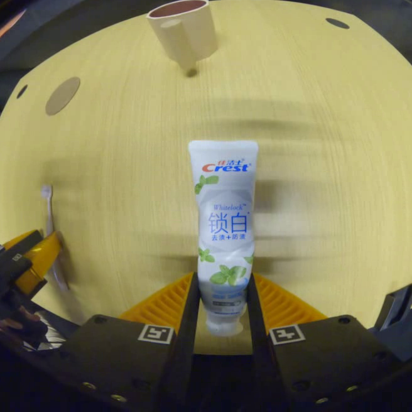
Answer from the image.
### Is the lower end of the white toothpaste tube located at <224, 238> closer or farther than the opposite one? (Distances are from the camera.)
farther

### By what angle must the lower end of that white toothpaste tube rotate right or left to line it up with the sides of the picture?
turn it 1° right

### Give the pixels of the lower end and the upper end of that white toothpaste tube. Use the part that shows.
<222, 335> and <226, 140>

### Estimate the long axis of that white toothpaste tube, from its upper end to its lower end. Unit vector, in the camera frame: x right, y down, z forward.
x=-0.01, y=1.00, z=0.08

